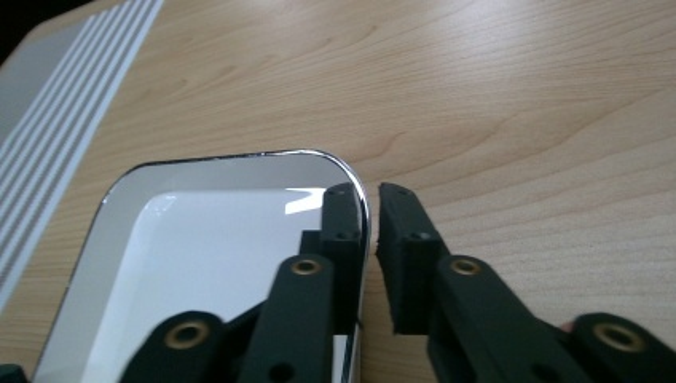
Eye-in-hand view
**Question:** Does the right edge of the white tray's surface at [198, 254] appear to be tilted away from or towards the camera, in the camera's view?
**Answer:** Towards

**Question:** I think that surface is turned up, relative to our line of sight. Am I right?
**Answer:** Yes

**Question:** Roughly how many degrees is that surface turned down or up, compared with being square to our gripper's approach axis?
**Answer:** Up by 36 degrees

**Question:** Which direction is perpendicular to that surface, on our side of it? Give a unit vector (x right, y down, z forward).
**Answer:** x=-0.31, y=-0.30, z=-0.90

